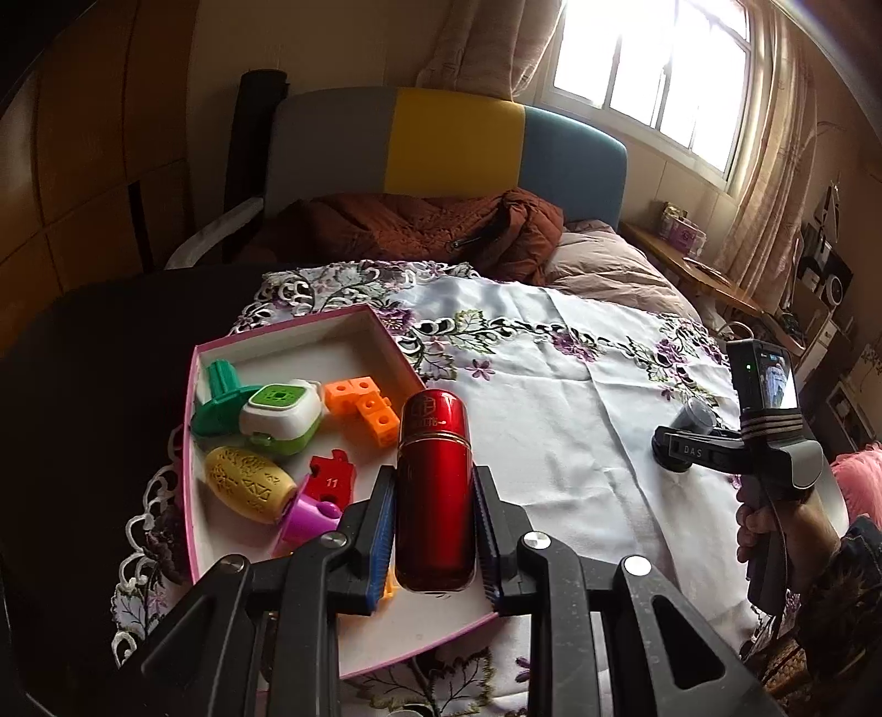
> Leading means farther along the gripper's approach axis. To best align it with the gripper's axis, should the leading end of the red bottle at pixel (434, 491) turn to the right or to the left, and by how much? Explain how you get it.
Ends: upper (433, 389); lower (435, 593)
Axis, lower to upper (right, down, forward): [-0.02, -0.73, 0.68]
Fingers: [-0.03, -0.19, 0.98]
Result: 0 degrees
